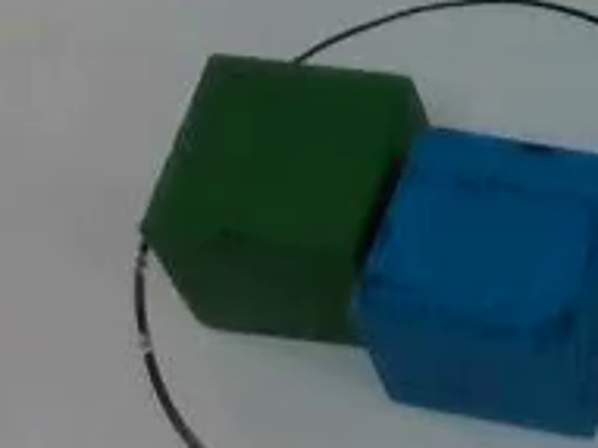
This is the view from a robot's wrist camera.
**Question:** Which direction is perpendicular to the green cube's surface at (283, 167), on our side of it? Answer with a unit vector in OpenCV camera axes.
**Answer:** (-0.23, -0.51, -0.83)

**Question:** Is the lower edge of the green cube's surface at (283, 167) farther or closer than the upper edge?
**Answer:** Closer.

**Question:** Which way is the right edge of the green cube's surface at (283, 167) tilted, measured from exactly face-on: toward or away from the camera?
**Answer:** Toward.

